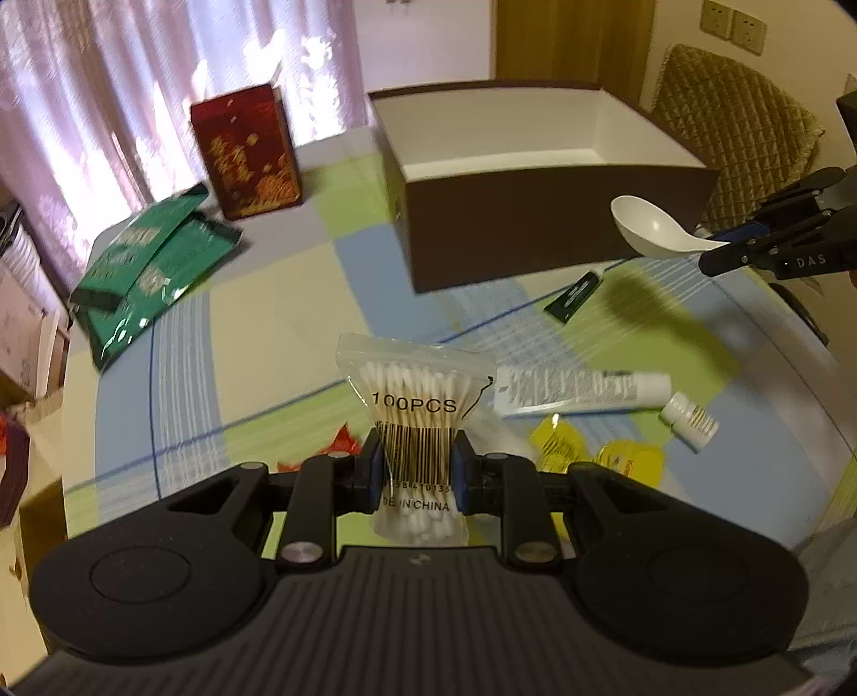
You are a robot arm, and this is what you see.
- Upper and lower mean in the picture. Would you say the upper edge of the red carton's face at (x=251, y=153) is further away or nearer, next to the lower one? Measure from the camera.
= Nearer
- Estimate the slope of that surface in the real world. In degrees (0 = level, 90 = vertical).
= 90°
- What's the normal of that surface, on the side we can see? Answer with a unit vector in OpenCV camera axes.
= (0.22, 0.78, -0.58)
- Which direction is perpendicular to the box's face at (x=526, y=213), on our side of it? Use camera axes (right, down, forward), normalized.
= (0.23, 0.79, -0.57)
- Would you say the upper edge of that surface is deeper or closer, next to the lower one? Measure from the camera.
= Closer
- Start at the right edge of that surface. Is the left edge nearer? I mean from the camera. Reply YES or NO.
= YES
